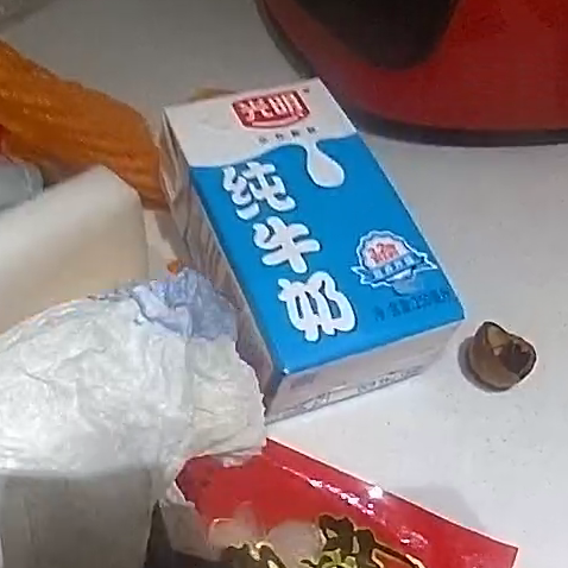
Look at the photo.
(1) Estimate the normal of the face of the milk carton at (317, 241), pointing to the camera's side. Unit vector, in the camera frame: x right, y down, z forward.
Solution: (0.18, -0.54, -0.83)
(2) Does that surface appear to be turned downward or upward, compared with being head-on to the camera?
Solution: upward
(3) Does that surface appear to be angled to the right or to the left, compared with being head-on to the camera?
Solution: to the right
